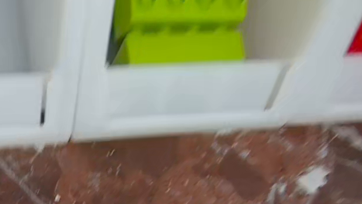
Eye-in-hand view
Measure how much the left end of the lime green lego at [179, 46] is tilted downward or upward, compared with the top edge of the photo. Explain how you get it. Ends: left [116, 49]; right [248, 44]
Result: 2 degrees down
